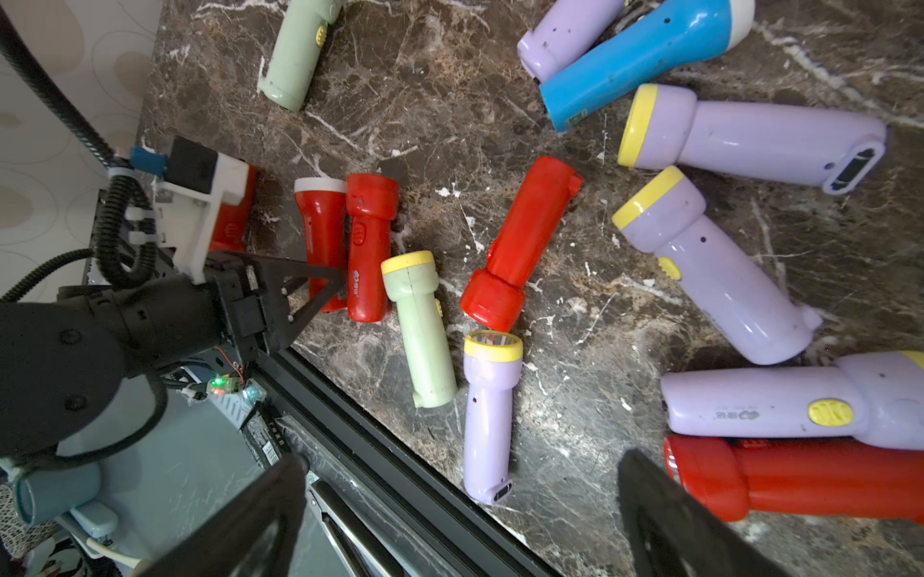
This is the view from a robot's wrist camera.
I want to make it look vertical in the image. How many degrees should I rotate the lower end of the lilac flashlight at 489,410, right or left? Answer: turn it right by 3°
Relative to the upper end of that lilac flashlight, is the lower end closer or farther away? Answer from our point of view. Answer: farther away
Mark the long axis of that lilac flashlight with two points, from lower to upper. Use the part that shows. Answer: 485,504 and 493,330
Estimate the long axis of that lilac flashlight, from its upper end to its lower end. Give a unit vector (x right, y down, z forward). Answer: [-0.03, 0.98, 0.19]
